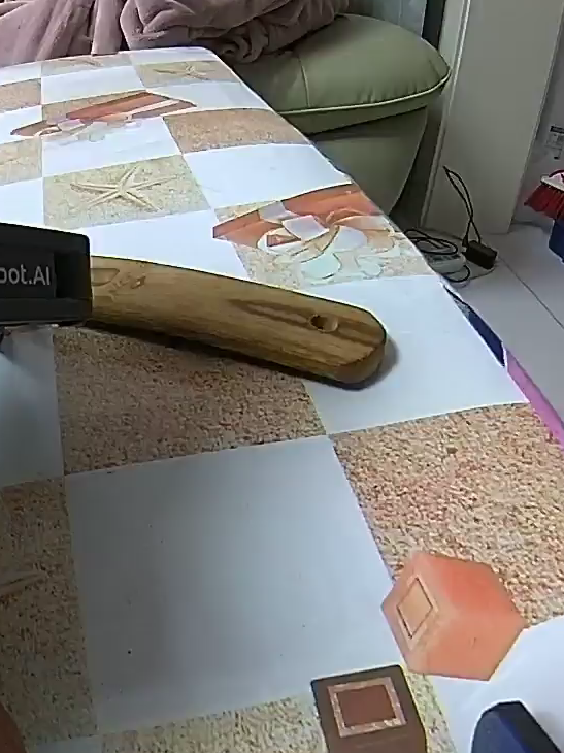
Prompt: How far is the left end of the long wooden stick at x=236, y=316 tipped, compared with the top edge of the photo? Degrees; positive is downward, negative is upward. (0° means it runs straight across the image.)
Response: -14

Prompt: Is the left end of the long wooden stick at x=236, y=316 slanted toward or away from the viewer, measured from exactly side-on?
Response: Away from the viewer.

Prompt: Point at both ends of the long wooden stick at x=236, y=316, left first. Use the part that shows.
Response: x=86, y=284 and x=383, y=357

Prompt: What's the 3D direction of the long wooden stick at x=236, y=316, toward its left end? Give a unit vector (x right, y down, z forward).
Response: (-0.95, -0.27, 0.15)

